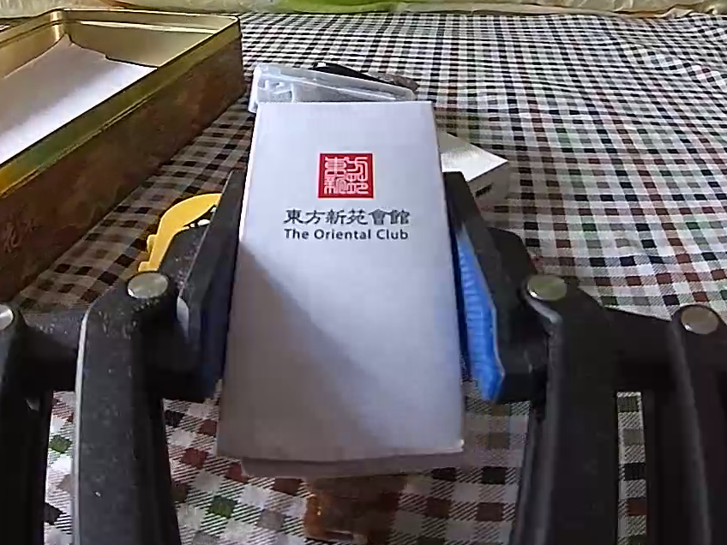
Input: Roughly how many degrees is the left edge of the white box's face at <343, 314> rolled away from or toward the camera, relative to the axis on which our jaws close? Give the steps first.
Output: Normal (right, down, forward): x=0.02, y=-0.34, z=-0.94
Line between the fingertips: x=1.00, y=-0.01, z=0.04
Result: 1 deg away from the camera
